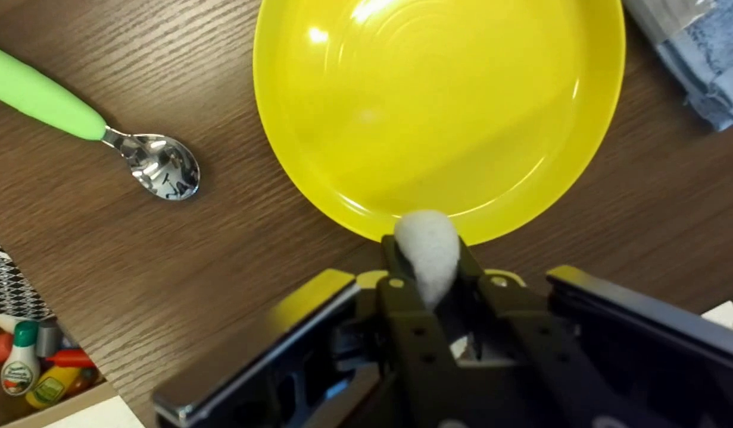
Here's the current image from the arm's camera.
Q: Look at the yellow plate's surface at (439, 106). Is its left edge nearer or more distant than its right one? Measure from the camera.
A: Nearer.
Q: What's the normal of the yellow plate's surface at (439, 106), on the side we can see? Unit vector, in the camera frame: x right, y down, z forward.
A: [0.11, 0.18, -0.98]
